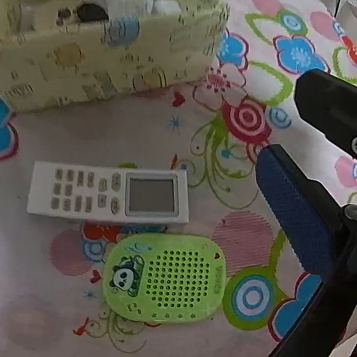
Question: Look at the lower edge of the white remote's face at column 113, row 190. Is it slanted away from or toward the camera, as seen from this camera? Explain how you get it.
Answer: Normal (right, down, forward): (0.21, -0.33, -0.92)
Result: toward

